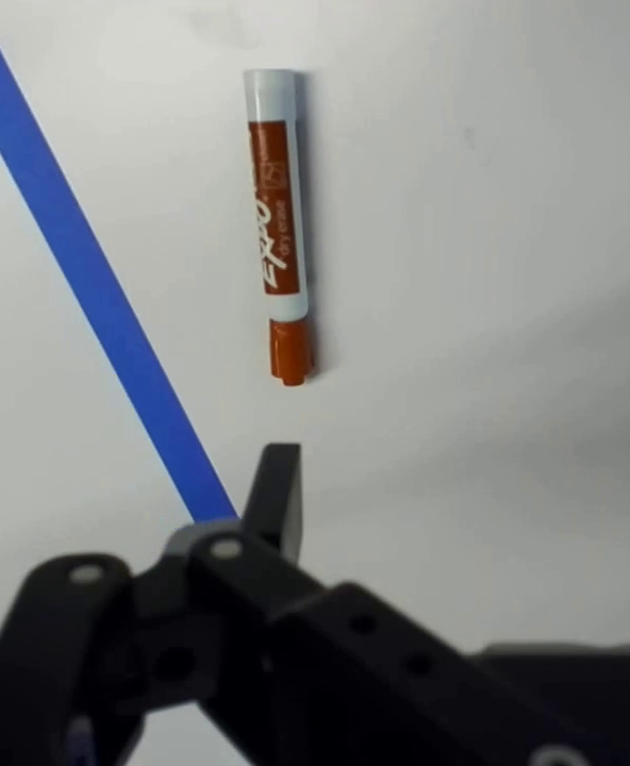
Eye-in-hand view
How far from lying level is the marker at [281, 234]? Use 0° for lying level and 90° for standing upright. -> 1 deg
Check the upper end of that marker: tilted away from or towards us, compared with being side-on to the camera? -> towards us
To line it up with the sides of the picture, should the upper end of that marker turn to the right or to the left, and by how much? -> turn it to the right by 5 deg
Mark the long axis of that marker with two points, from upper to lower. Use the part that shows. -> [268, 69] and [294, 385]
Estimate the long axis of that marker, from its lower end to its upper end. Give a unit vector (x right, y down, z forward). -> x=-0.07, y=-0.92, z=-0.39
